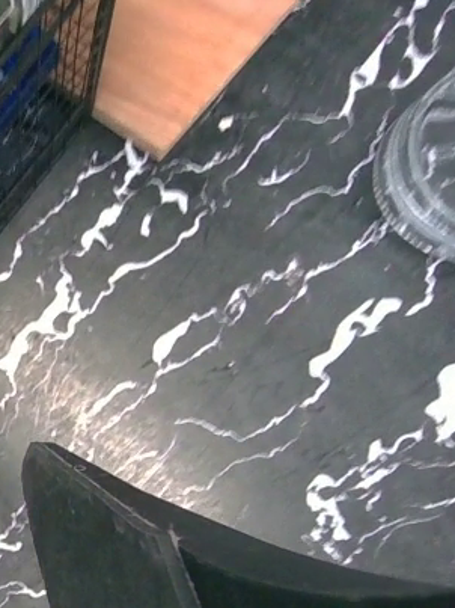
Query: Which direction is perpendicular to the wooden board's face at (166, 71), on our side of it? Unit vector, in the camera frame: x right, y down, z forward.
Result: [0.28, -0.20, -0.94]
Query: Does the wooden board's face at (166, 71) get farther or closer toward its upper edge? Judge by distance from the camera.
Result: farther
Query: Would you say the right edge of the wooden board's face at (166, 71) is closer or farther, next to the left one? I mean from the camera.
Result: farther
